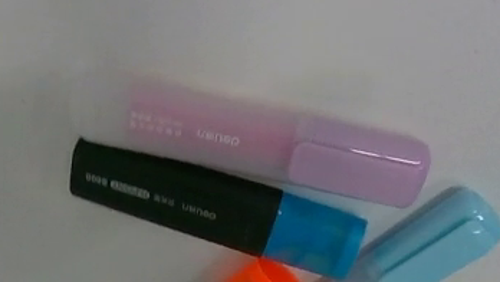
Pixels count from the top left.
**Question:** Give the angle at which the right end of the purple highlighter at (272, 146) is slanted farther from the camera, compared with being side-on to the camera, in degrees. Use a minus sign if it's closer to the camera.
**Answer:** -2

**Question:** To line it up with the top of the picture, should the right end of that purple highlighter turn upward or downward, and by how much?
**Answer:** Turn it 13° upward.

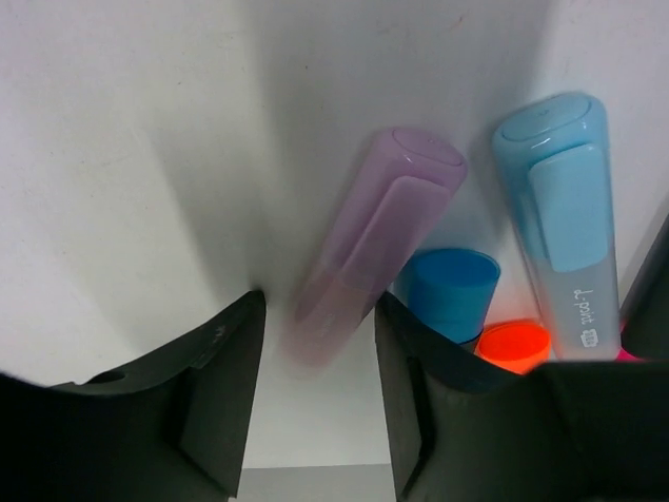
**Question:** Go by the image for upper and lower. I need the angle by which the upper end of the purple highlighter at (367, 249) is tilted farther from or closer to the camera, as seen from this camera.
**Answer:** 42° closer to the camera.

